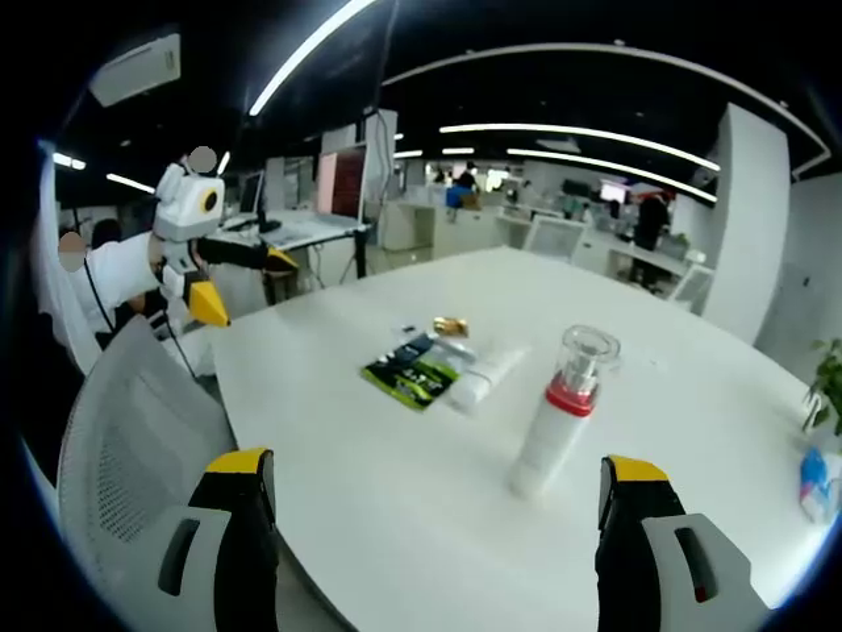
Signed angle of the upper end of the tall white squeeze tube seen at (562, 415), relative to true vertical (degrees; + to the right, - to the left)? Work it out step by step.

Ends: upper (594, 329); lower (520, 496)
Axis, lower to upper (right, down, forward): [0.08, -0.93, -0.35]
Up: [0.03, -0.89, -0.45]
Result: -2

